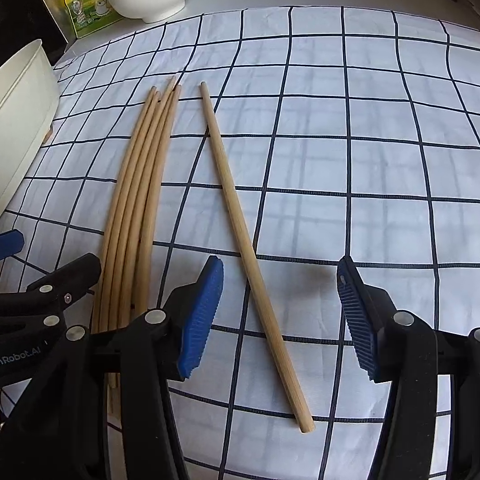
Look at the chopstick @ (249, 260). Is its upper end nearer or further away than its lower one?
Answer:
Further away
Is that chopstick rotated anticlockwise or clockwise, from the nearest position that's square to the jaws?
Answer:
Anticlockwise
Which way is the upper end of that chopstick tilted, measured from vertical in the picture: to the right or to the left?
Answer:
Left
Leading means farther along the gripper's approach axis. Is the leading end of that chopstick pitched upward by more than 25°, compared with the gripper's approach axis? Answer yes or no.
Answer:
Yes
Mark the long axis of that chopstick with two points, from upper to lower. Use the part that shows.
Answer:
(202, 82) and (309, 431)
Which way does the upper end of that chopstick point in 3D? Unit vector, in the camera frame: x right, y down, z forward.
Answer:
(-0.25, -0.89, 0.38)
